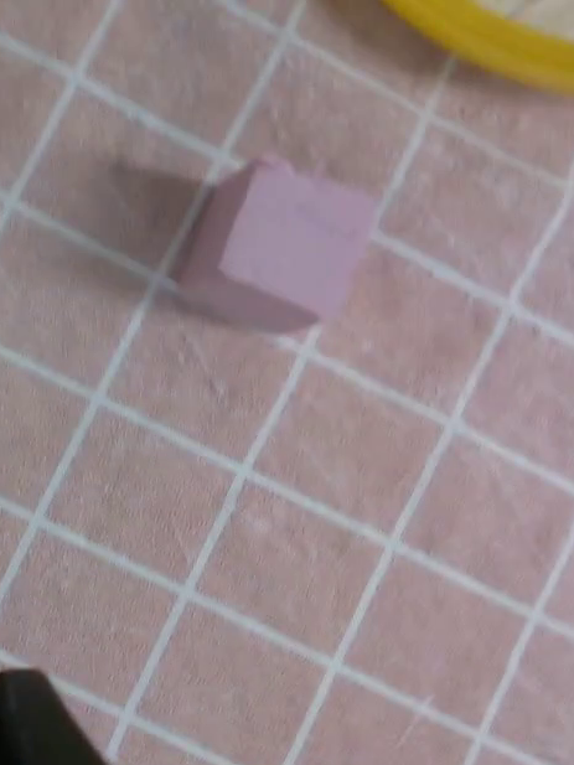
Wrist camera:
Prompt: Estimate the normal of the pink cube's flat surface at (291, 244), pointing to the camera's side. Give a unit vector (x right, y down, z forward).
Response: (0.37, -0.10, -0.92)

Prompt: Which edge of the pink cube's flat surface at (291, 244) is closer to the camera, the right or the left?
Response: Left

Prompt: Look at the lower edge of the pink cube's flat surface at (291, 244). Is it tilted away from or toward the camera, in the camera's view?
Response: Toward

